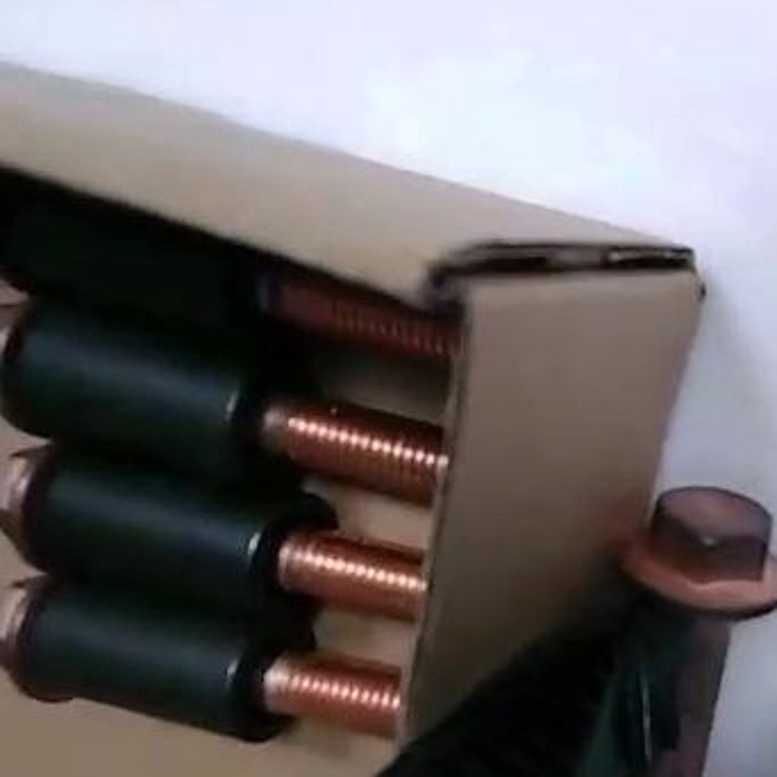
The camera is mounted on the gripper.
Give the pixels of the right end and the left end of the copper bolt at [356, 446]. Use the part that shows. [445, 470] and [262, 419]
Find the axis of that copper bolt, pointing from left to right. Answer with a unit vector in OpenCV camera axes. x=0.88, y=0.24, z=-0.41
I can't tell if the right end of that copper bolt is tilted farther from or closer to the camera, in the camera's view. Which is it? Closer.
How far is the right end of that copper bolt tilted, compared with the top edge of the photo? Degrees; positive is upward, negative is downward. -15
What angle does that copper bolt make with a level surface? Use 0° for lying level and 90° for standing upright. 9°.
